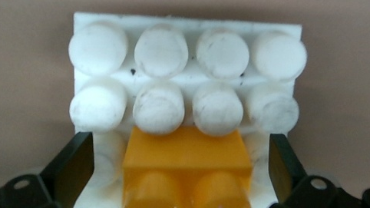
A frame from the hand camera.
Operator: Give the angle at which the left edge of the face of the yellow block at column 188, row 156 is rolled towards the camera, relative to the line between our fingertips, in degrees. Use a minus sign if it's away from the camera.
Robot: 6
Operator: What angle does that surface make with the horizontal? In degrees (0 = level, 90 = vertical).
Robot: 85 deg
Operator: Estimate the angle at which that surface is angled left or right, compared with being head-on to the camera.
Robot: right by 6 deg
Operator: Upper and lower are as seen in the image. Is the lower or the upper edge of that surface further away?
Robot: upper
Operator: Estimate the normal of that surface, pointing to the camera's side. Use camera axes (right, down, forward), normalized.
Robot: (0.06, -0.86, -0.50)
